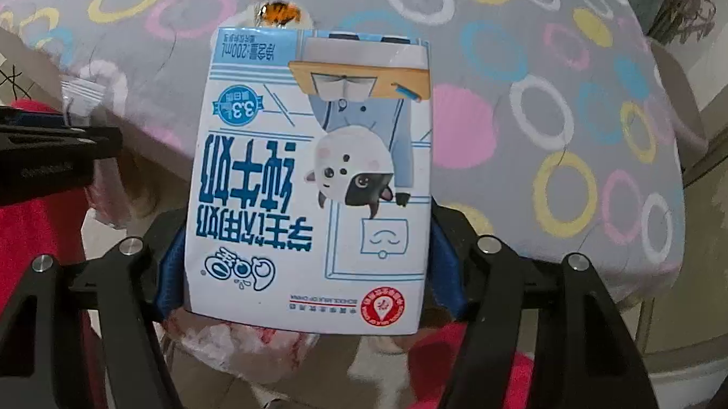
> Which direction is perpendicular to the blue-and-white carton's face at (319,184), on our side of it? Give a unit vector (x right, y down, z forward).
(0.09, 0.03, -1.00)
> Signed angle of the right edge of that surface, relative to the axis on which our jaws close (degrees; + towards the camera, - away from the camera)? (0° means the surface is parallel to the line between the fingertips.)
4
